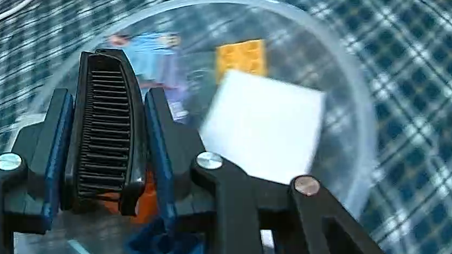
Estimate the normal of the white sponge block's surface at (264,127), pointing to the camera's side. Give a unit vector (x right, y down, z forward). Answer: x=-0.03, y=-0.40, z=-0.92
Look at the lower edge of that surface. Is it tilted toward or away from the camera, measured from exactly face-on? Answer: Toward the camera.
